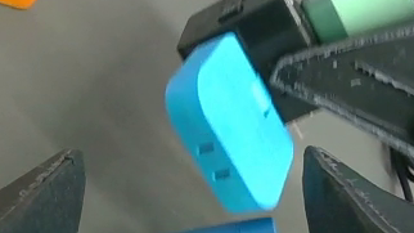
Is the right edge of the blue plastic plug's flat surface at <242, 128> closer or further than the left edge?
Further
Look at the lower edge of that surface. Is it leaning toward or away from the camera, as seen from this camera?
Toward the camera
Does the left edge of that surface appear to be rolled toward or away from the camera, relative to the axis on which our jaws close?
Toward the camera
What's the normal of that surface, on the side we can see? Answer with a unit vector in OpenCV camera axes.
(0.80, -0.26, -0.54)
